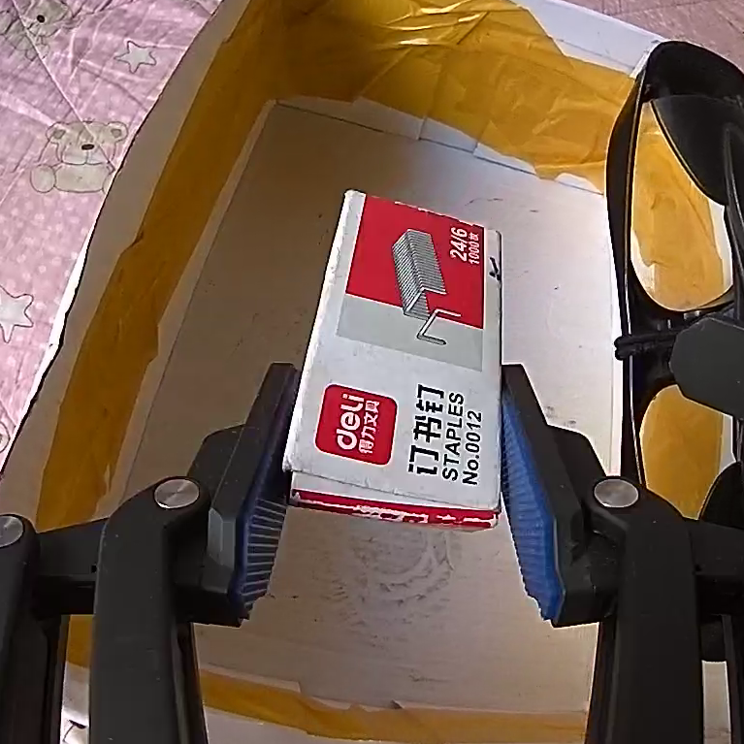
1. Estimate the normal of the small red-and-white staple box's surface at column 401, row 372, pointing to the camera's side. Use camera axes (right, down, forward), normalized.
[0.24, -0.47, -0.85]
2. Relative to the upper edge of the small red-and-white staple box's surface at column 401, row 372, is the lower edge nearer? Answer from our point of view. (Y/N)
Y
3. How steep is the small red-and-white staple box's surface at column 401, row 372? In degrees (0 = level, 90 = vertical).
10 degrees
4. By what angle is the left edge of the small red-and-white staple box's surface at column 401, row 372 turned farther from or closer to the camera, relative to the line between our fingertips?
15 degrees closer to the camera
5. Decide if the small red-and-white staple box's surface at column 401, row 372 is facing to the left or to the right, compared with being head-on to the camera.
To the right
